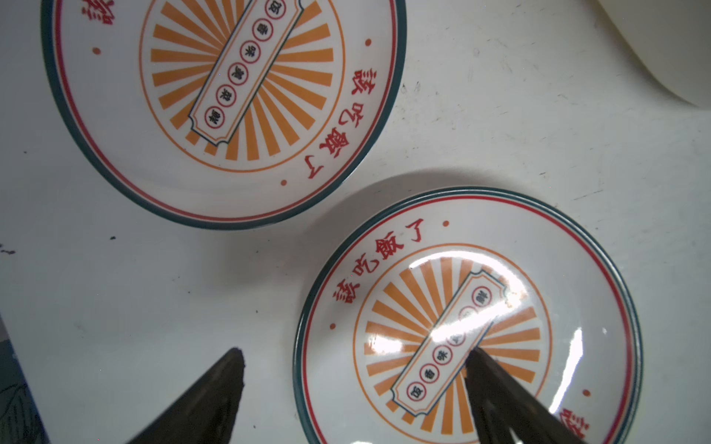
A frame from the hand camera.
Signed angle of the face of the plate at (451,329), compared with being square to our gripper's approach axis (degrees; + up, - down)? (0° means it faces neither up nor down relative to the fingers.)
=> 22
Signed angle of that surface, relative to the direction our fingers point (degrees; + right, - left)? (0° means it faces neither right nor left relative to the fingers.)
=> -1
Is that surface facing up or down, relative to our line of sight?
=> down
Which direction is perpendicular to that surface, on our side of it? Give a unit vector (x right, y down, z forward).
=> [0.00, 0.10, -0.99]
